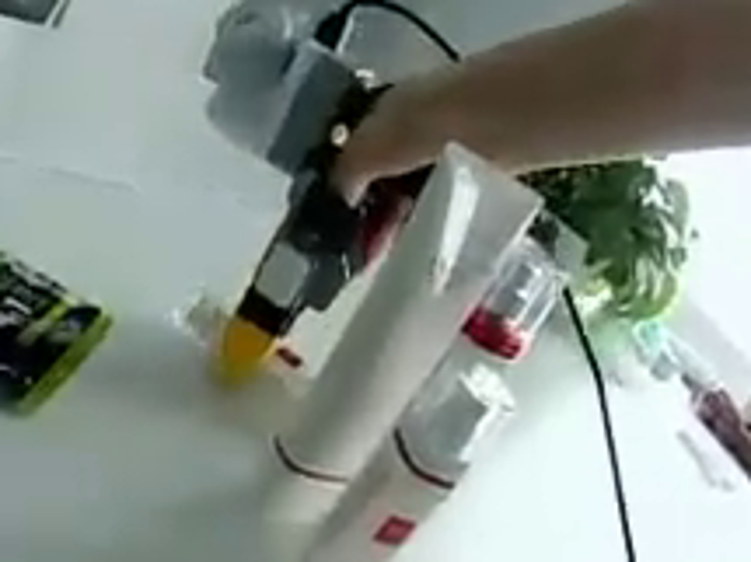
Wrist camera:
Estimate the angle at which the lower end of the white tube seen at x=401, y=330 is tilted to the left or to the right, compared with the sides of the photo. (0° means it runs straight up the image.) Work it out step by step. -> Ends: lower x=292, y=487; upper x=498, y=168
Result: Left by 33 degrees
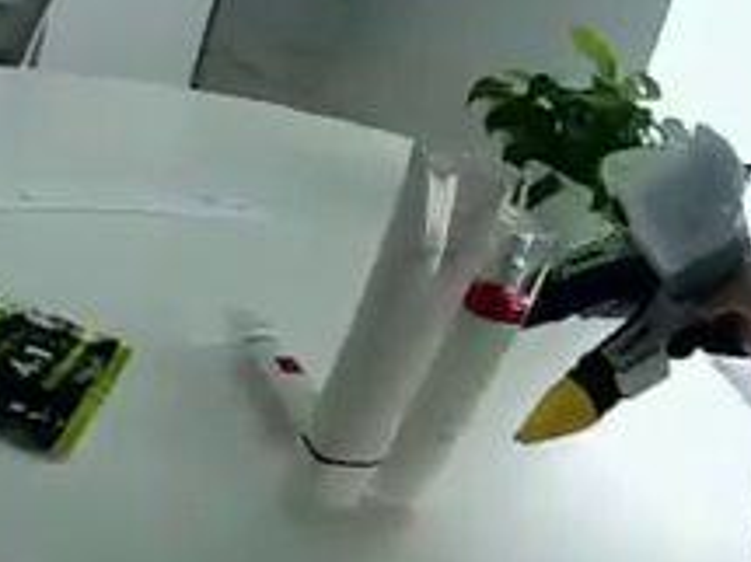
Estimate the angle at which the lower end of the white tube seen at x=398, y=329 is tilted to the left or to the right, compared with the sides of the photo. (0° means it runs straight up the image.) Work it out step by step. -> Ends: lower x=316, y=502; upper x=472, y=153
Result: Left by 24 degrees
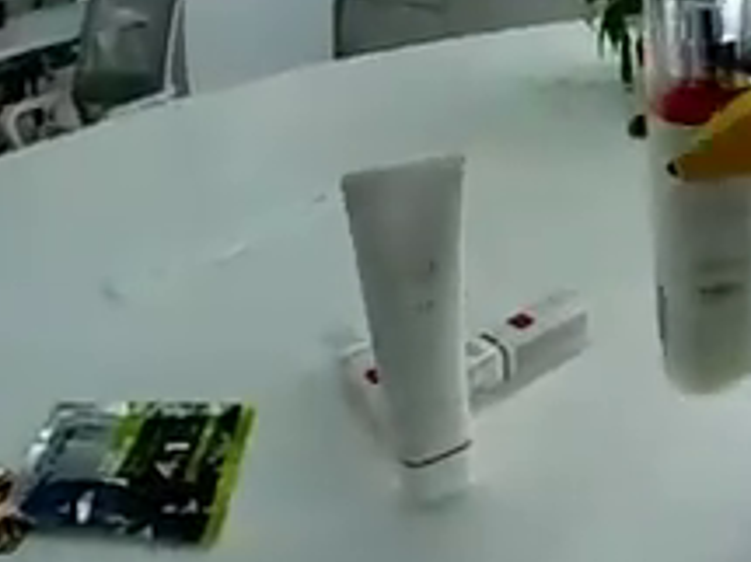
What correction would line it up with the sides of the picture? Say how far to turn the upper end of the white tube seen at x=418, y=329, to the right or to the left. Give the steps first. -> Ends: upper x=404, y=158; lower x=441, y=499
Result: Turn it right by 6 degrees
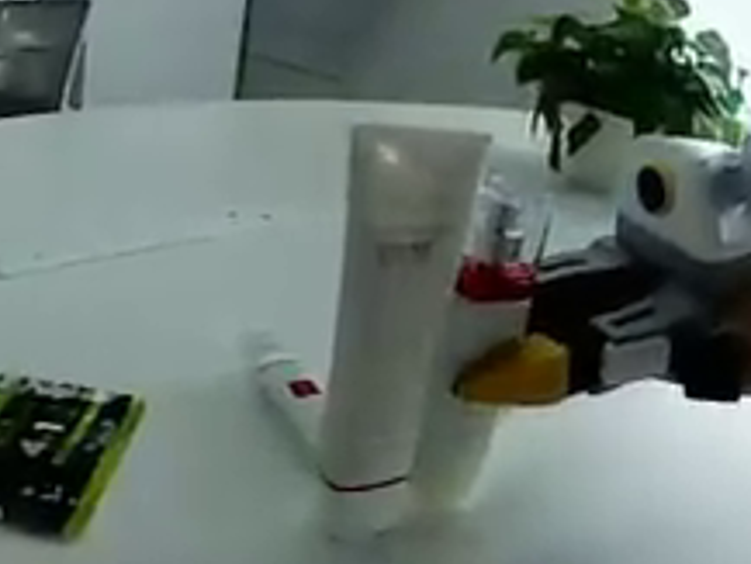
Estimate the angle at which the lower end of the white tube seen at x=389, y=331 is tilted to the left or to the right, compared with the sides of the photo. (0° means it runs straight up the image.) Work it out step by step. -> Ends: lower x=350, y=537; upper x=427, y=125
Result: Left by 11 degrees
